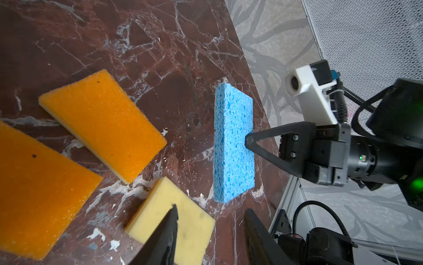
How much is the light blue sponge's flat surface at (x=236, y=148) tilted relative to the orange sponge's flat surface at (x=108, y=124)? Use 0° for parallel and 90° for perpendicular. 11°
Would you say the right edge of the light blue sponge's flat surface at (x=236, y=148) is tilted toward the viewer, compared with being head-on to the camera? No
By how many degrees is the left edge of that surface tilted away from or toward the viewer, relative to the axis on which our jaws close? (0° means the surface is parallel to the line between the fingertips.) Toward by 49°
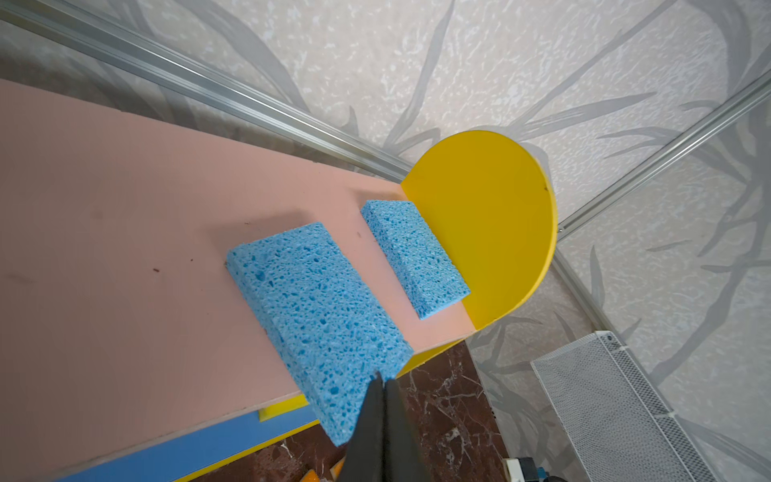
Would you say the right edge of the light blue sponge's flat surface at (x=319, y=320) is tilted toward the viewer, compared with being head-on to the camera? No
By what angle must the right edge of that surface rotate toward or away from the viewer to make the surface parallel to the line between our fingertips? Turn it toward the viewer by 33°
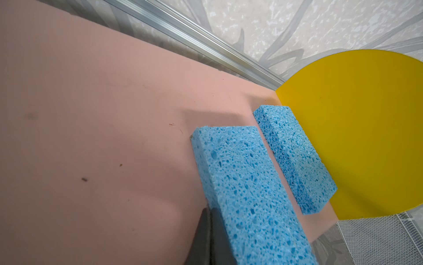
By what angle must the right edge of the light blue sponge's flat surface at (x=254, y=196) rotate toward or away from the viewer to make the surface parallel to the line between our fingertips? Turn it toward the viewer by 21°
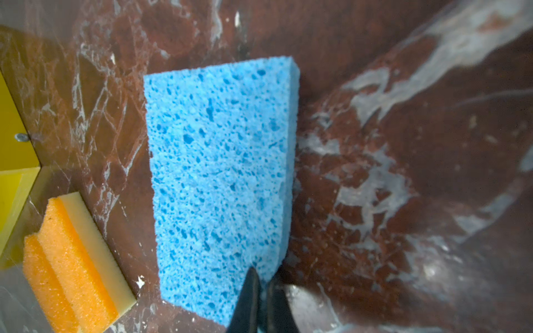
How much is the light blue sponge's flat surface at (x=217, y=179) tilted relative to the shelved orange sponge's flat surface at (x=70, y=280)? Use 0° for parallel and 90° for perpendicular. 3°
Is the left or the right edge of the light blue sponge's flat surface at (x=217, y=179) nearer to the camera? Right
